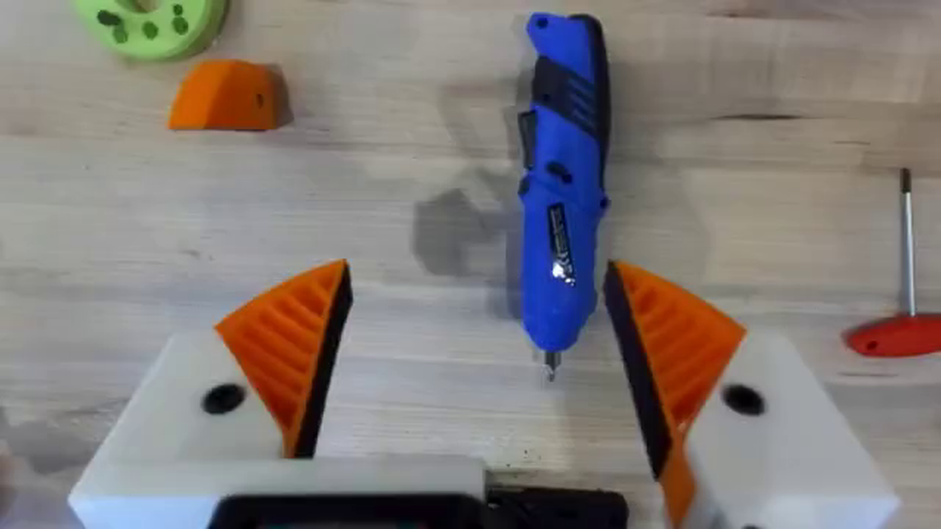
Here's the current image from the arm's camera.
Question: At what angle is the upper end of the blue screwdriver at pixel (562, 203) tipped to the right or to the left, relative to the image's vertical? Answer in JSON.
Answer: {"direction": "right", "degrees": 4}

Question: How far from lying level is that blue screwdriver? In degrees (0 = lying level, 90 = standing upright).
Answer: 3 degrees

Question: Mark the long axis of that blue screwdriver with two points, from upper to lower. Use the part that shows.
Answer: (575, 13) and (549, 379)

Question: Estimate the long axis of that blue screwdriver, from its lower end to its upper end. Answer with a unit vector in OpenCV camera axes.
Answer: (0.04, -0.98, -0.20)

